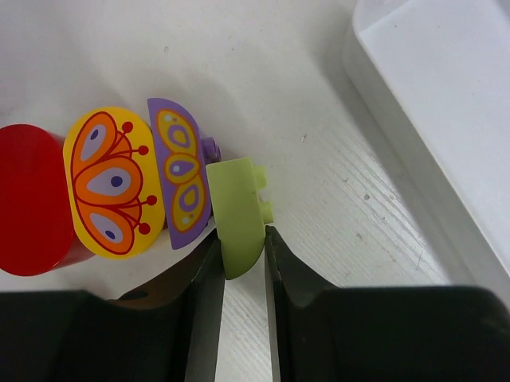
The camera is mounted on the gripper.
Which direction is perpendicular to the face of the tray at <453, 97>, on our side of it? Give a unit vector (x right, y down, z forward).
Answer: x=-0.18, y=0.03, z=-0.98
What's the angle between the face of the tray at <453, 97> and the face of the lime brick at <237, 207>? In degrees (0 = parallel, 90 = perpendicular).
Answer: 14°.
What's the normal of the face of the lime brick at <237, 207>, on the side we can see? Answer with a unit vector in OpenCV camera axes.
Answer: x=0.06, y=-0.01, z=-1.00
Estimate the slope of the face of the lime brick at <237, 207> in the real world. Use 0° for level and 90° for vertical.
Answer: 13°.
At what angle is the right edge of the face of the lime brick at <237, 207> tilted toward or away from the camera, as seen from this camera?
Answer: 0°.
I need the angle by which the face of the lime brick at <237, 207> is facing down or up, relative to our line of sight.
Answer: Down by 2°.
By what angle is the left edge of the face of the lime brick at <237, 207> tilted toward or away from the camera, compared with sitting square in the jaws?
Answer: Toward by 4°.
